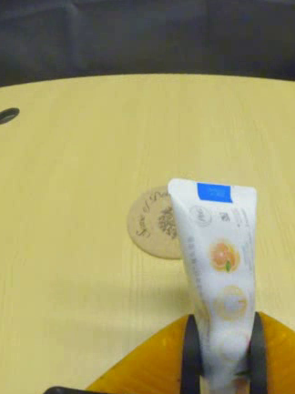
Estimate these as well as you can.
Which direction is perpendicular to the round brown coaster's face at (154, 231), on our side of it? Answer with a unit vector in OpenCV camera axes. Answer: [-0.08, -0.64, -0.77]
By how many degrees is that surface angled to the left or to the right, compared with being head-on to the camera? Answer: 5° to the left
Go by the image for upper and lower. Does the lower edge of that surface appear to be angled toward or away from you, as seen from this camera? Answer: Toward me
